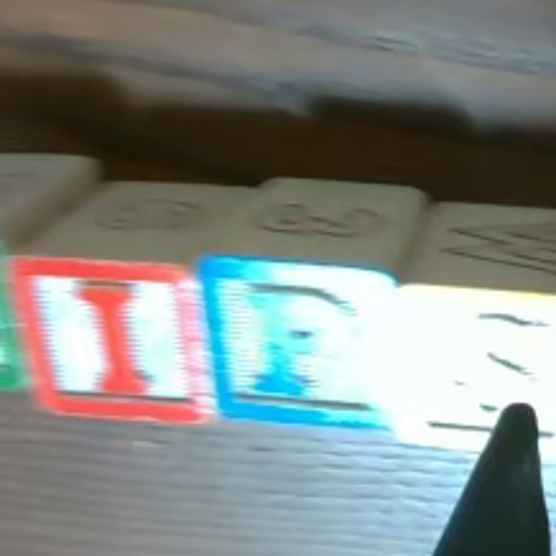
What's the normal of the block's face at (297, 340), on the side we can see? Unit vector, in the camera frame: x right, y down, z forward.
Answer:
(-0.33, 0.48, -0.81)
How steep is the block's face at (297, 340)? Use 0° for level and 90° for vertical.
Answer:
1 degree
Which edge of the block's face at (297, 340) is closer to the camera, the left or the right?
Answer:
Right
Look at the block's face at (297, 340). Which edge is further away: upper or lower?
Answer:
Lower
